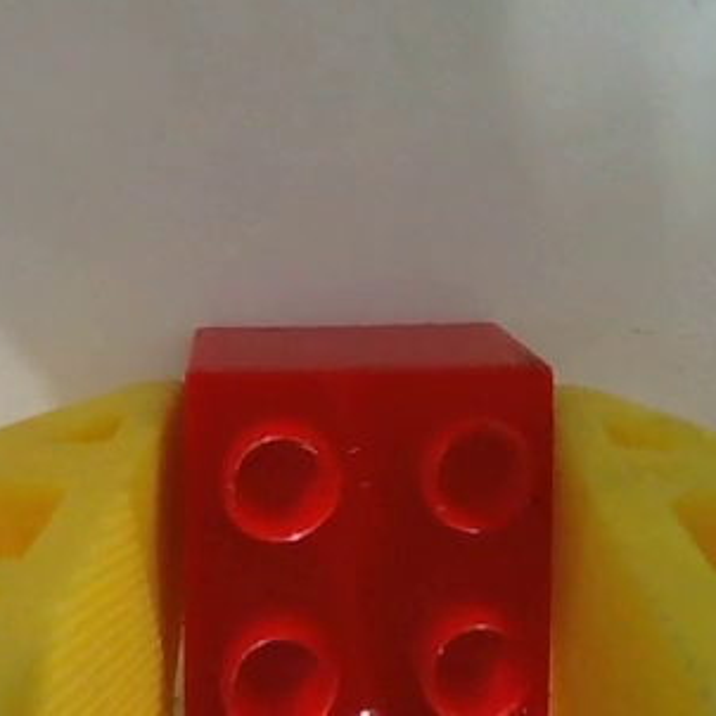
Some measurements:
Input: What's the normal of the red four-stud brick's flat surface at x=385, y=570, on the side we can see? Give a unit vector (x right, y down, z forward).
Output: x=0.06, y=0.23, z=-0.97
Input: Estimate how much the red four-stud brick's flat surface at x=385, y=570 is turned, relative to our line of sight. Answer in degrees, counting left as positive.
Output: -6
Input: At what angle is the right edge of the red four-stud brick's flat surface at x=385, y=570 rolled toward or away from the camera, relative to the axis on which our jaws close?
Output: Away from the camera by 4°
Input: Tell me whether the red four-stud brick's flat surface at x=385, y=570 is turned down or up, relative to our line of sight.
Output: Down
